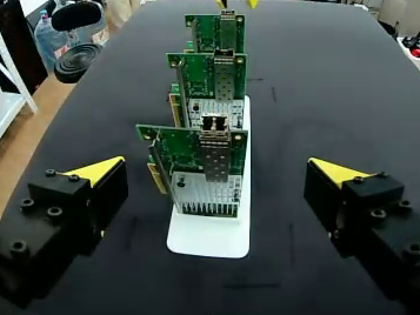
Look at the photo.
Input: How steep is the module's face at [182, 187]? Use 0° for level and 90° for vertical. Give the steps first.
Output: Normal (right, down, forward): [-0.08, 0.77, -0.63]
Up: [-0.05, -0.55, -0.84]
Result: 84°
